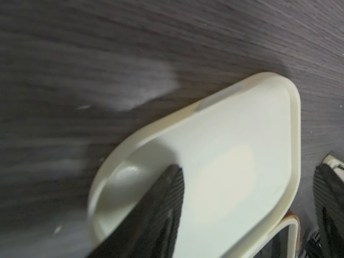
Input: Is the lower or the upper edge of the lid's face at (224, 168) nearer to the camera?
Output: The upper edge
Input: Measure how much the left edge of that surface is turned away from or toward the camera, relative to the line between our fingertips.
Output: Toward the camera by 35°
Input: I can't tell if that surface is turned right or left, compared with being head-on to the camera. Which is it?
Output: Right
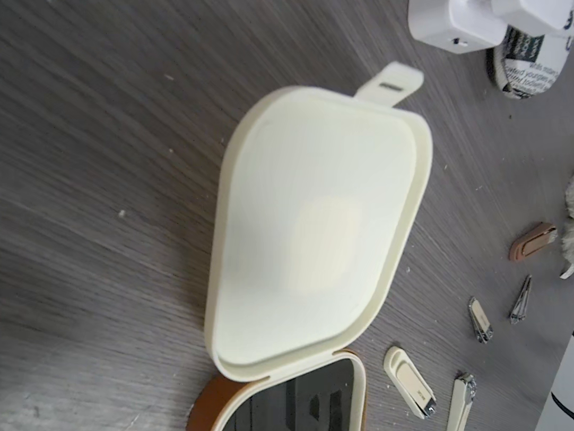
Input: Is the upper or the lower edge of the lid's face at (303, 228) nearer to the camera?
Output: The upper edge
